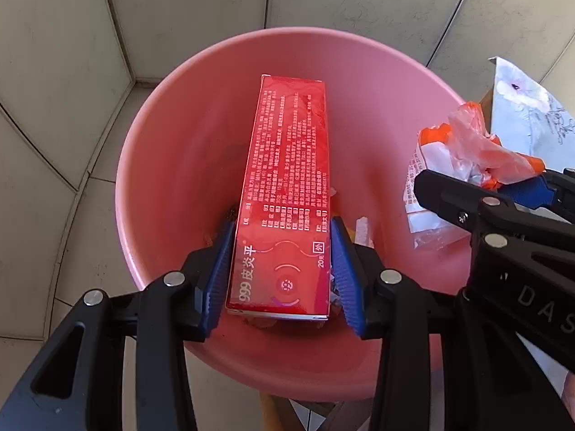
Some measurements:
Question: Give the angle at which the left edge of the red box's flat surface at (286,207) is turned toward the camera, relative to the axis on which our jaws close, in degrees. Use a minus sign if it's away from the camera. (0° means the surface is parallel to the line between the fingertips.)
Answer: 4

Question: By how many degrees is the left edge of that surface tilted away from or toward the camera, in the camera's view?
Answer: toward by 6°

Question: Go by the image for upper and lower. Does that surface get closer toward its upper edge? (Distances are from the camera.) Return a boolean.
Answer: false

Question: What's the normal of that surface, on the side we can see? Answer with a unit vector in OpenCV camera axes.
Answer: x=0.10, y=-0.39, z=-0.92

